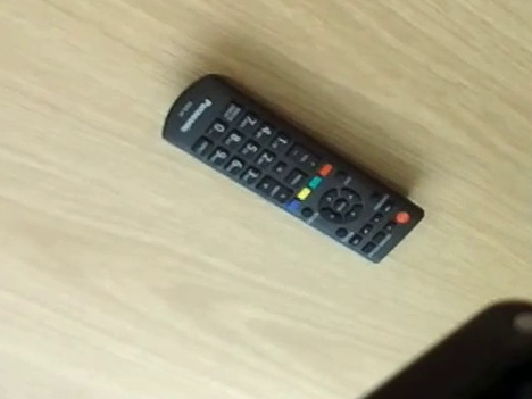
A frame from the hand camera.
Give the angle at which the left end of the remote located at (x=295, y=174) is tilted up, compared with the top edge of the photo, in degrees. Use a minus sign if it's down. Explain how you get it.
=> Ends: left (x=176, y=99); right (x=405, y=243)
Result: 32
